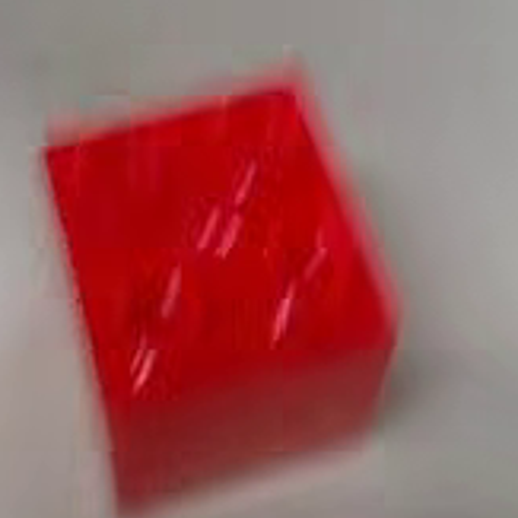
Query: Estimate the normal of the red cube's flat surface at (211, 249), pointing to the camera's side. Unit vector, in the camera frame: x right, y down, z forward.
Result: (0.10, -0.36, -0.93)
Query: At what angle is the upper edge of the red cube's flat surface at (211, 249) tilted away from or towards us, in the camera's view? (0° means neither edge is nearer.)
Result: away by 22 degrees
